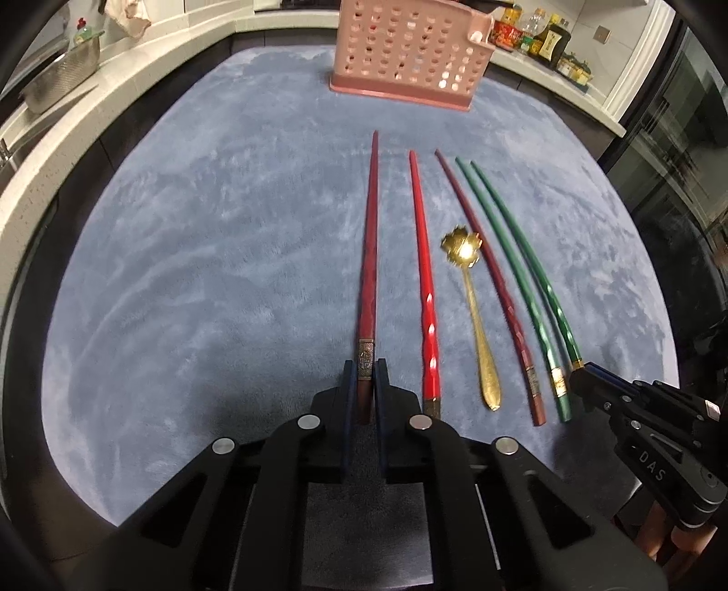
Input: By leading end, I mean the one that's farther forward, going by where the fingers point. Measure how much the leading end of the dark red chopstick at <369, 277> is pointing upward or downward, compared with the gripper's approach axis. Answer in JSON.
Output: {"direction": "up", "degrees": 48}
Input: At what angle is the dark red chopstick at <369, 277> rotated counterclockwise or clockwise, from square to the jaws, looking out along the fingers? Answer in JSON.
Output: {"direction": "CW", "degrees": 4}
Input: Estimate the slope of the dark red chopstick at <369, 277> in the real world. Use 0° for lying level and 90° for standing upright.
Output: 2°
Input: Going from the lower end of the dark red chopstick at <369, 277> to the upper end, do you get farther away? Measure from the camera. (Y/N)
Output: Y
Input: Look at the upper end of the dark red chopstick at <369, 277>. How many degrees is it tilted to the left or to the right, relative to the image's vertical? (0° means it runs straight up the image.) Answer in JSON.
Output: {"direction": "right", "degrees": 3}
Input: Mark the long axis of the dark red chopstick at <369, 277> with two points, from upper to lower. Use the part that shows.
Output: <375, 131> and <362, 423>
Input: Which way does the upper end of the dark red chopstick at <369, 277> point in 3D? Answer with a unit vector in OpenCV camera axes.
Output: [0.05, -0.89, 0.45]
